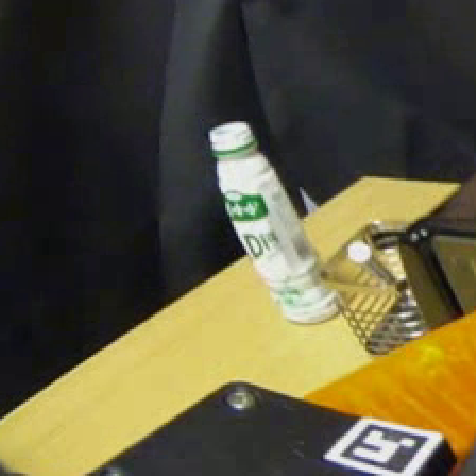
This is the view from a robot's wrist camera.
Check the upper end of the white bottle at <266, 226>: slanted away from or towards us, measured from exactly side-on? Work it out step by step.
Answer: Ends: upper <224, 123>; lower <318, 324>
Axis, lower to upper (right, down, forward): (-0.36, -0.88, -0.30)
Result: towards
